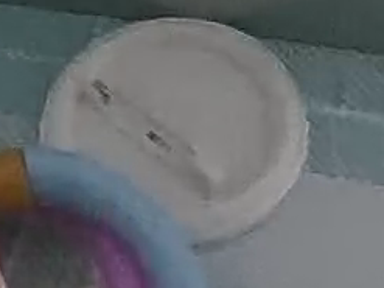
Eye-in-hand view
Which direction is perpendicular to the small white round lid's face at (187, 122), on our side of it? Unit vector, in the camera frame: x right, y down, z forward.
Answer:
[-0.02, -0.48, -0.88]
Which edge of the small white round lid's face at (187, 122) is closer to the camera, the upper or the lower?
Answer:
The lower edge
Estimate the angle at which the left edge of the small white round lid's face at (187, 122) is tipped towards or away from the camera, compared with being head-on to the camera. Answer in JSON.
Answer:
{"direction": "away", "degrees": 2}
